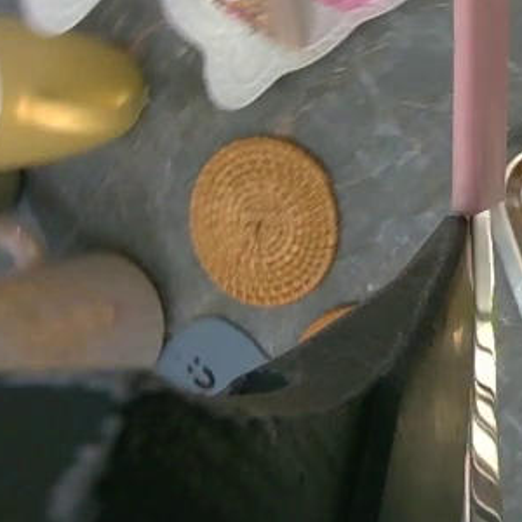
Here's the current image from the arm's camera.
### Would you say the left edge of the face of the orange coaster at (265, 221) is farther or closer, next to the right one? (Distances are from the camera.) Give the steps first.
Normal (right, down, forward): (-0.57, 0.20, -0.80)
Result: Farther.

